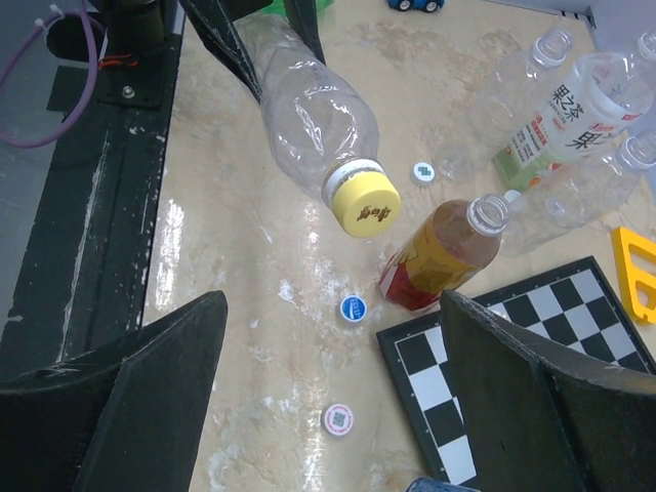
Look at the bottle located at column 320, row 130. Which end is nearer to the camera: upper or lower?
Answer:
The lower end.
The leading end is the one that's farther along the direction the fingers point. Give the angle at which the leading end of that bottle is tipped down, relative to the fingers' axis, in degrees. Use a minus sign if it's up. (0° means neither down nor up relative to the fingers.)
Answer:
-8
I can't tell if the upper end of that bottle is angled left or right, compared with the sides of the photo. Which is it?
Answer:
Left.
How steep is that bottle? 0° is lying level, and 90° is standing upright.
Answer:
13 deg.
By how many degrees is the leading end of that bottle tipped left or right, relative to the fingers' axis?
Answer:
Left by 23 deg.
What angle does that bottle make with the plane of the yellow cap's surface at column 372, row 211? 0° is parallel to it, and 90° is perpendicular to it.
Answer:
76 deg.
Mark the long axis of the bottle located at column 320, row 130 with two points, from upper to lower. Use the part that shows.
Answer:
column 251, row 11 and column 380, row 232
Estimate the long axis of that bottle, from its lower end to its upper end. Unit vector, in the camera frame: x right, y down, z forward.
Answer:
(-0.38, -0.78, 0.50)
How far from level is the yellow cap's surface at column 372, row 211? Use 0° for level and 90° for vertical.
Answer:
63 deg.
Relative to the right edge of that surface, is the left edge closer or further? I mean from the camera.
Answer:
Closer.
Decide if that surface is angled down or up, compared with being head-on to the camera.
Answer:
Down.
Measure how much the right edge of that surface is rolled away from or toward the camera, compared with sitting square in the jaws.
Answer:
Away from the camera by 21 deg.
